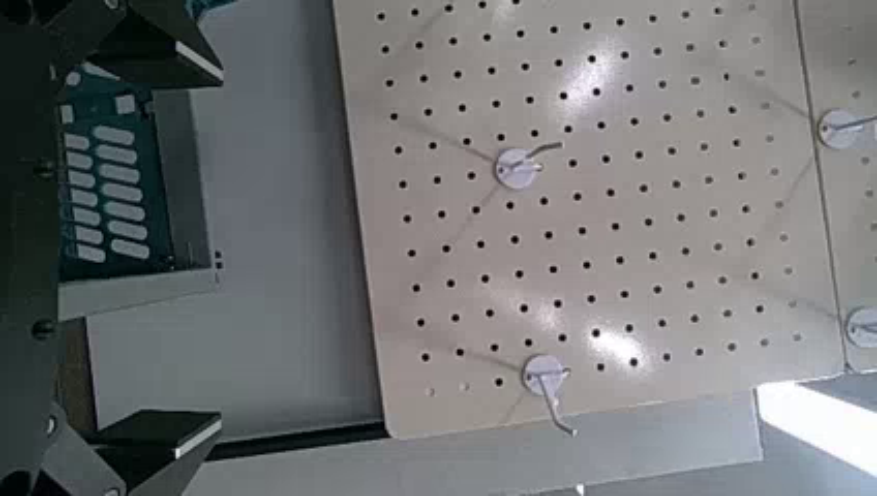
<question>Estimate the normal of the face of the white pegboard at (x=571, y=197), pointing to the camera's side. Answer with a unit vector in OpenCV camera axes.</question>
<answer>[0.02, -0.02, -1.00]</answer>
